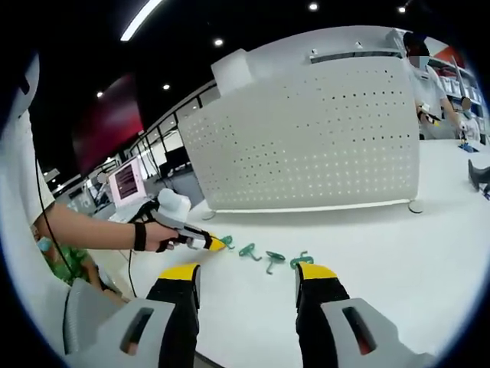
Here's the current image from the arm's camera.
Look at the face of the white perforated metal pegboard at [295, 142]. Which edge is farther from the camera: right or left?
the left edge
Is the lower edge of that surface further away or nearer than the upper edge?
further away
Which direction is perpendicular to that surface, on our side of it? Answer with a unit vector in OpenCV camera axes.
x=-0.46, y=0.41, z=-0.78
